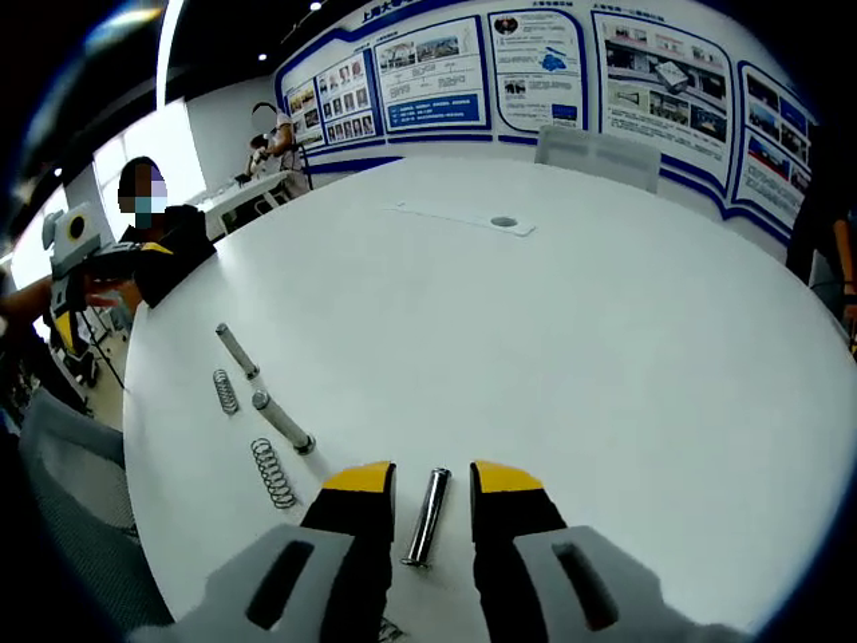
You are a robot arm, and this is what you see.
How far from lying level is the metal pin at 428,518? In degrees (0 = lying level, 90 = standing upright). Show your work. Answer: Ends: upper 442,468; lower 414,567
Axis, lower to upper (right, down, forward): (0.25, -0.59, 0.77)
Up: (-0.11, -0.75, -0.66)
Result: 5°
